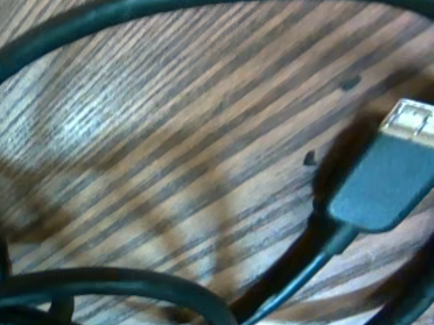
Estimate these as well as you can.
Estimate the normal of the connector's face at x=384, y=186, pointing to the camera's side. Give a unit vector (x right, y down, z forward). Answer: [-0.12, 0.28, -0.95]
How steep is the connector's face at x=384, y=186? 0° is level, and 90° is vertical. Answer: 5 deg.
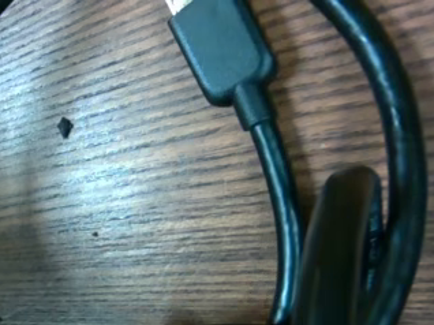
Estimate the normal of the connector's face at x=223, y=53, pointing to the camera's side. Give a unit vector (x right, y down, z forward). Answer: [-0.19, 0.05, -0.98]
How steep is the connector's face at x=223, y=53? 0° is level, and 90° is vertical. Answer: 3 deg.
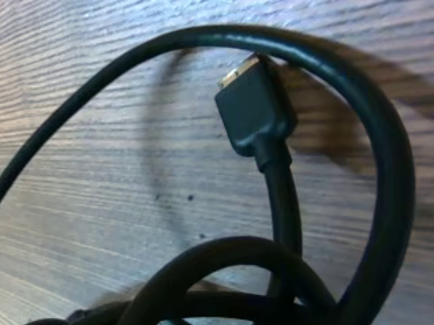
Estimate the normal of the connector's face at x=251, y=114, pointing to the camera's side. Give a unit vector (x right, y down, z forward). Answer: [-0.60, 0.04, -0.80]
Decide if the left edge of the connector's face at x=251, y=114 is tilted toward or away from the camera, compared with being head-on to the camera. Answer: Away.
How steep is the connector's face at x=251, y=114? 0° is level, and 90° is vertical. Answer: 8 deg.
